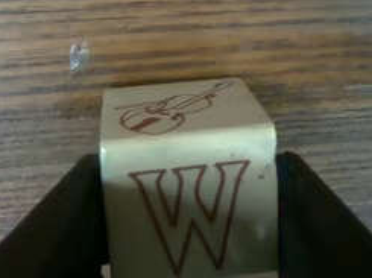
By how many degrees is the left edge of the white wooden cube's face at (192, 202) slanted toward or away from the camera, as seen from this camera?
6 degrees toward the camera
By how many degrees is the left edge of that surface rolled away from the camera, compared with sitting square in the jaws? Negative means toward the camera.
-5
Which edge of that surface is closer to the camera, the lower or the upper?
the upper edge
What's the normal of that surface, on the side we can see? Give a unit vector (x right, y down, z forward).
(0.08, 0.29, -0.95)
